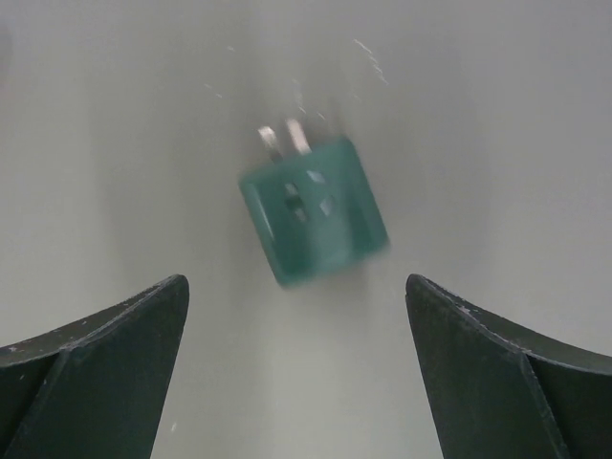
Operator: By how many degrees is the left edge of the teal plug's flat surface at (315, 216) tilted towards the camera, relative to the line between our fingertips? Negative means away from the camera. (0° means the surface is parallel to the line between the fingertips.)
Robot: 0
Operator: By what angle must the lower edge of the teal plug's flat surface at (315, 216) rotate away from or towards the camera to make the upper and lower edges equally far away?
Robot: turn it 1° towards the camera
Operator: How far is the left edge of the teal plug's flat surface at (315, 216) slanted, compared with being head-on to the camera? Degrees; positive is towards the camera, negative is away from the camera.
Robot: 3
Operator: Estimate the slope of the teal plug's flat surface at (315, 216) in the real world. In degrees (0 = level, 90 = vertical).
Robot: 2°
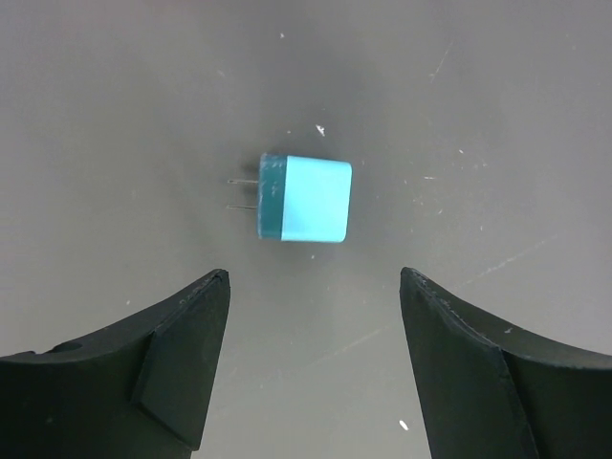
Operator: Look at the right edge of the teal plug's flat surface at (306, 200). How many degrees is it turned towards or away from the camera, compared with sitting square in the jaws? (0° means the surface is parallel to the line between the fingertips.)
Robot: 7° away
